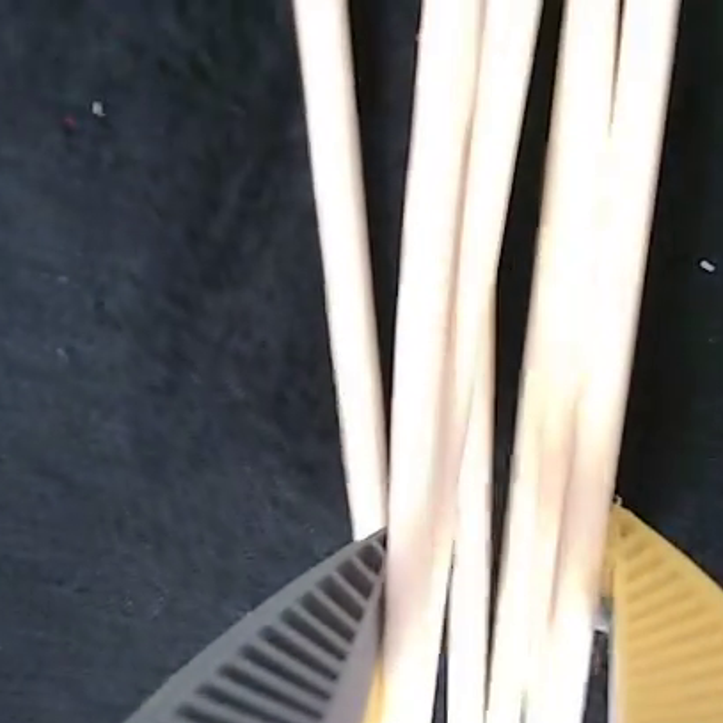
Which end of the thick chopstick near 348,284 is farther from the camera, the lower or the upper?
the lower end
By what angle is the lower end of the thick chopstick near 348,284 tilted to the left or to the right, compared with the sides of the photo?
5° to the right
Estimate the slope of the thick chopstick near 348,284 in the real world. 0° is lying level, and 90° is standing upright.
4°
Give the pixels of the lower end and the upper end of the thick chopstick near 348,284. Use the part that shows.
369,536 and 323,0
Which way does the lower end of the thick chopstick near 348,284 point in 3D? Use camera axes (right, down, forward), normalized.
x=0.08, y=0.97, z=0.24
